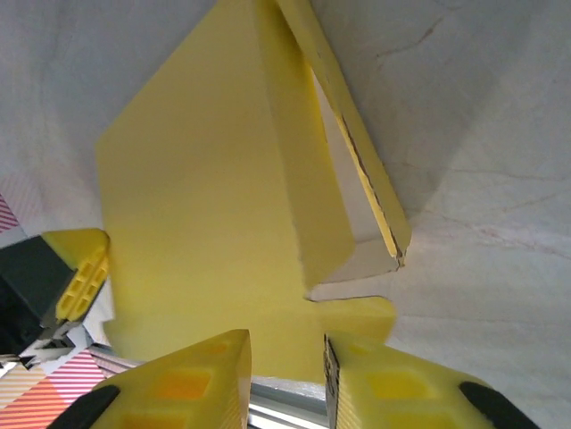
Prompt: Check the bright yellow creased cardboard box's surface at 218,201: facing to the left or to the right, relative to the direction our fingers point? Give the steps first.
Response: Normal (right, down, forward): [-0.65, 0.07, -0.76]
Fingers: [-0.01, -0.44, 0.90]
Result: Left.

